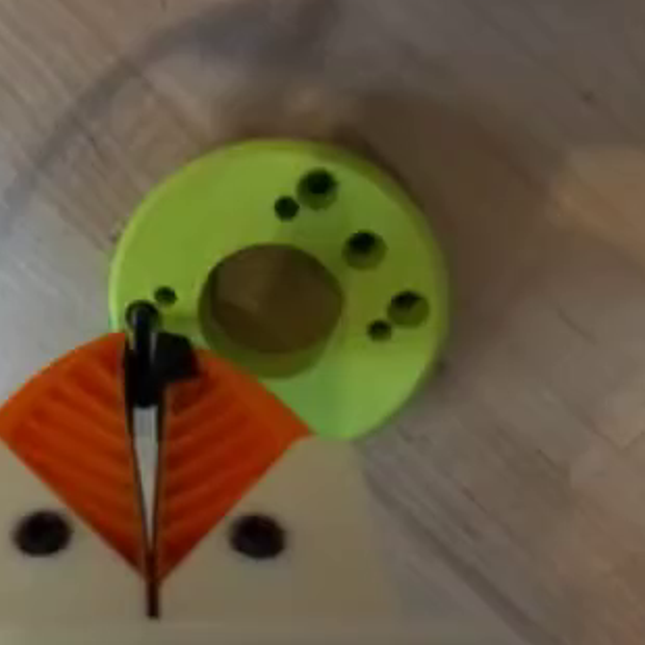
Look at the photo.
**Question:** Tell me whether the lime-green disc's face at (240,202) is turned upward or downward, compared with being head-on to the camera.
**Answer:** down

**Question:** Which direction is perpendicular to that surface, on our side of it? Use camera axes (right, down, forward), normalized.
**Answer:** [0.04, 0.31, -0.95]

